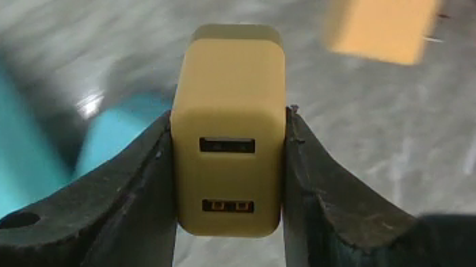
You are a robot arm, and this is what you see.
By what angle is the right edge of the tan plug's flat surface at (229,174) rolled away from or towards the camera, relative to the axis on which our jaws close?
0°.
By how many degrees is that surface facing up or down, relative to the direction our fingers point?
Up by 27°.
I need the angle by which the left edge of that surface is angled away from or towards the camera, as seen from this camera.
Away by 3°.
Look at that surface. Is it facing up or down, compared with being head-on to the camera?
Down.
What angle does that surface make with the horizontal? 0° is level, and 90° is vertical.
10°.
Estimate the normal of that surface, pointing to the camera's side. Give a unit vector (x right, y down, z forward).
x=-0.03, y=0.51, z=-0.86
